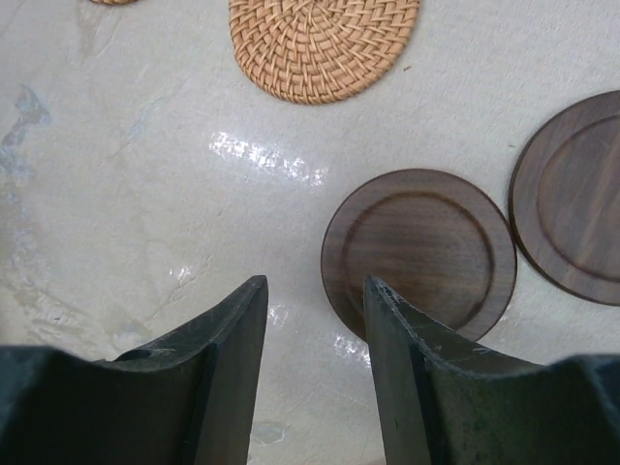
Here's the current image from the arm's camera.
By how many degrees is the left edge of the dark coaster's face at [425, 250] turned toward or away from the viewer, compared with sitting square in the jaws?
away from the viewer by 15°

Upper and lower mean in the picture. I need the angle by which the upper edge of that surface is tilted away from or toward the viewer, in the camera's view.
toward the viewer by 4°

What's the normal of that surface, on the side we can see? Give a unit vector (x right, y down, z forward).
x=-0.28, y=0.03, z=-0.96

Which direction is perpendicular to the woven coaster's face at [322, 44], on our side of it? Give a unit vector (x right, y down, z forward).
x=-0.28, y=0.04, z=-0.96

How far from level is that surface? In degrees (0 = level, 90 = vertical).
0°

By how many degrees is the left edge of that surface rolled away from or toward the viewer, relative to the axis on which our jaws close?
away from the viewer by 15°

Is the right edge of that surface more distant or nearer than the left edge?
nearer

